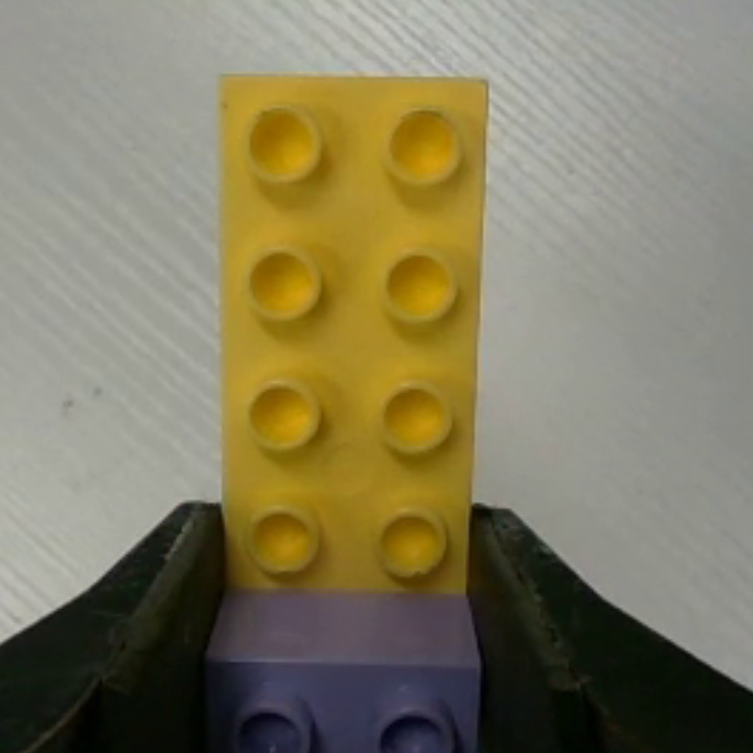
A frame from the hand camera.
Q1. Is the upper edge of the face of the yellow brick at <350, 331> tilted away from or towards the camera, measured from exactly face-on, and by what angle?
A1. 7 degrees towards

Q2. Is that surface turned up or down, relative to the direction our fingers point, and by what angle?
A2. 40 degrees up

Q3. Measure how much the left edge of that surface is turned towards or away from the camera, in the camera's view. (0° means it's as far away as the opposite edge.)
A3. 1 degree away

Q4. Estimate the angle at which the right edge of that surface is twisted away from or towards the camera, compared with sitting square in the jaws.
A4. 0 degrees

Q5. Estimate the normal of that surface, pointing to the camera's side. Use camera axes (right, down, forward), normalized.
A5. [0.01, 0.16, -0.99]

